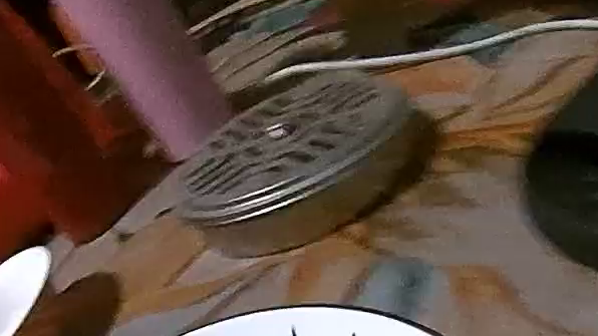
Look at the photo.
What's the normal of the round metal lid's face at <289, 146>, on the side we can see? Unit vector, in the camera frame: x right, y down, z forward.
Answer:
(-0.40, -0.80, -0.45)
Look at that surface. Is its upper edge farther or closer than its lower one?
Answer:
farther
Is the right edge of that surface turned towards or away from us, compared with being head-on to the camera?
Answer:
towards us
